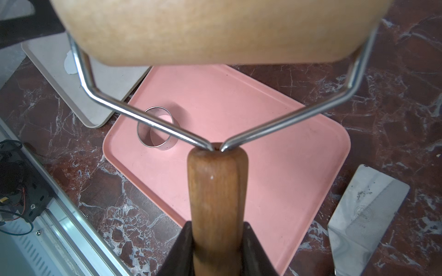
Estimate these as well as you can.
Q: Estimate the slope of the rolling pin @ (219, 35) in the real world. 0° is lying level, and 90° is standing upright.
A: 7 deg
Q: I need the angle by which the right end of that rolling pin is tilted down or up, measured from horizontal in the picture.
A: up by 2 deg
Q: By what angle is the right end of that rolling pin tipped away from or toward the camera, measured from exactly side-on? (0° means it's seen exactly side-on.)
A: toward by 2 deg
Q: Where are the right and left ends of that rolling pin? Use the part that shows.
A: (380, 31) and (66, 39)
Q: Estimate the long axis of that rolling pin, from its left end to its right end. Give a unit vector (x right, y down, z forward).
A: [1.00, 0.01, -0.02]
